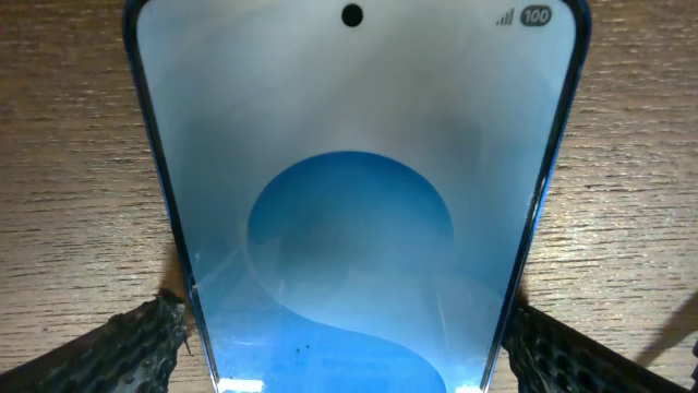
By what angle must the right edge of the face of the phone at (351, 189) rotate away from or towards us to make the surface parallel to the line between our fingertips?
0 deg
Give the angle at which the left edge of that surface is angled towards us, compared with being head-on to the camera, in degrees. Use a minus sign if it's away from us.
1
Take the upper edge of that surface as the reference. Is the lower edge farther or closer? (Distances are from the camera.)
farther
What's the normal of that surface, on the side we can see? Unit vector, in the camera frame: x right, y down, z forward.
(0.00, 0.43, -0.90)
